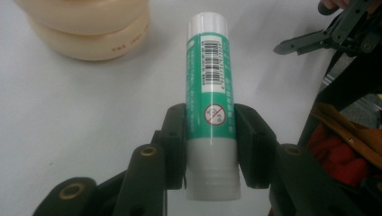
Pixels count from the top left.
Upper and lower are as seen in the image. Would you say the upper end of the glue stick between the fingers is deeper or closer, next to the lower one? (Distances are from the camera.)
Deeper.
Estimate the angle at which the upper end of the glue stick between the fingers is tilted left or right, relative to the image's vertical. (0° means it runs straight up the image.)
Left by 1 degree.
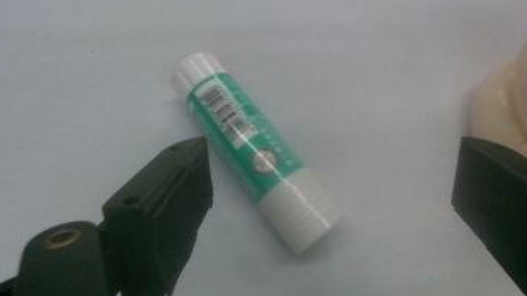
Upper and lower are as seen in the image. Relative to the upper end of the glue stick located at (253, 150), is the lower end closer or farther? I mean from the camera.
Closer.
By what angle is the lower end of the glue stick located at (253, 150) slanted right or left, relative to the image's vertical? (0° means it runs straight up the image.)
Right by 37 degrees.
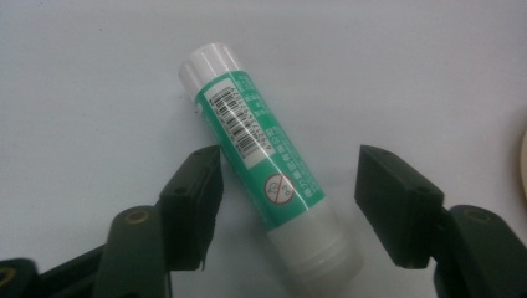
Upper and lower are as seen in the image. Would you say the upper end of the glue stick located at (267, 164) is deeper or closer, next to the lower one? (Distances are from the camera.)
Deeper.
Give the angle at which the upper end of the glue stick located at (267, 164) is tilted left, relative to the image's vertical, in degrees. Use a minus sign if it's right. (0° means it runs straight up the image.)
31
